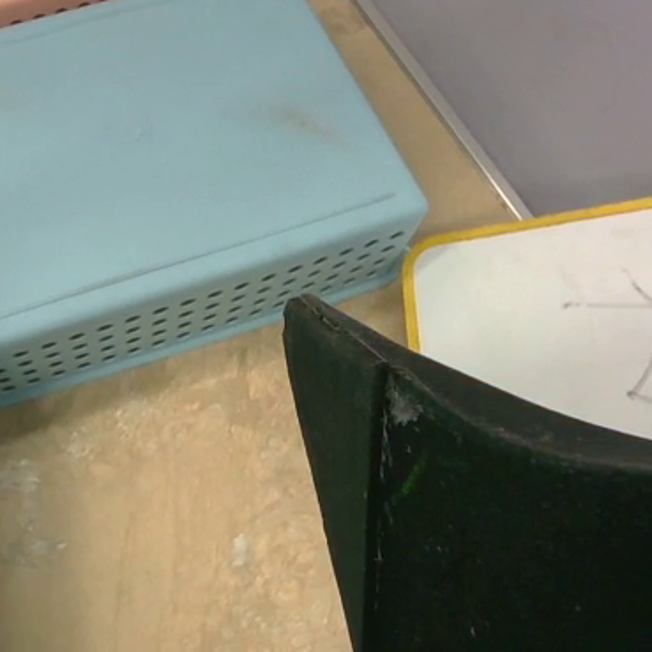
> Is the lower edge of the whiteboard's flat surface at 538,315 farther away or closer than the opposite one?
Closer
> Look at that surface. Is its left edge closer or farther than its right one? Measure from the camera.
Farther
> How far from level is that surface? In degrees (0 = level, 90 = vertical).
37 deg
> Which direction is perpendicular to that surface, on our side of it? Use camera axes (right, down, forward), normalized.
[-0.36, -0.26, -0.89]
